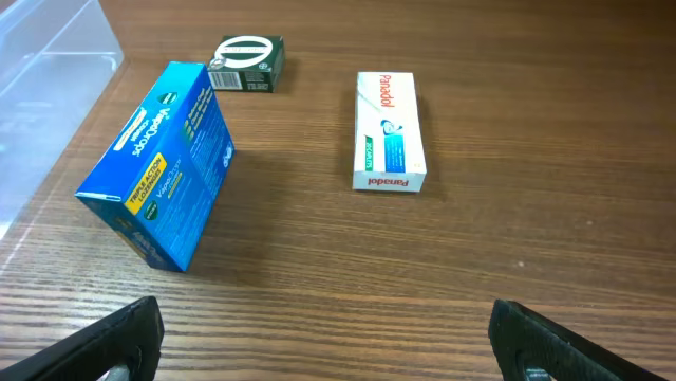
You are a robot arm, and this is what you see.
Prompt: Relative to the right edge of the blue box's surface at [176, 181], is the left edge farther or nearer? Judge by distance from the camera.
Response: Nearer

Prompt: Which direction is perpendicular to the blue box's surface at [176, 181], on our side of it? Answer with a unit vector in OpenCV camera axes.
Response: x=0.99, y=0.09, z=-0.09

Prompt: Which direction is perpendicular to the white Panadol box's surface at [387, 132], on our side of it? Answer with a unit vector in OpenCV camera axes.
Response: x=0.00, y=-0.59, z=-0.81

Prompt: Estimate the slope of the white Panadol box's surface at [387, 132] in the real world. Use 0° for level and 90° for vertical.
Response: 1°

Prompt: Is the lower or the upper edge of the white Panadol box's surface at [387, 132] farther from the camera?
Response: The upper edge

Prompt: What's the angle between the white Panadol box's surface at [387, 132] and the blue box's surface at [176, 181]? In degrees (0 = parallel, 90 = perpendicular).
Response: 89°

